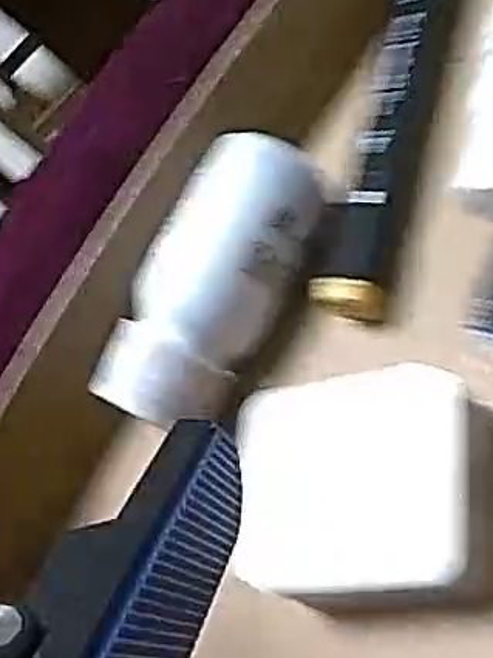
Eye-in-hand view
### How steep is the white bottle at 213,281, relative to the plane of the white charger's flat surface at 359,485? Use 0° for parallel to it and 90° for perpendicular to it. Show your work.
Ends: upper 288,141; lower 142,423
Axis, lower to upper (right, down, forward): x=0.46, y=-0.89, z=0.04
Other normal: x=-0.58, y=-0.40, z=-0.71
Result: 4 degrees

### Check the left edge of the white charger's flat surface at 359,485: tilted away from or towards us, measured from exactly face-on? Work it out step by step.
Normal (right, down, forward): x=-0.58, y=-0.40, z=-0.71
Result: away from us

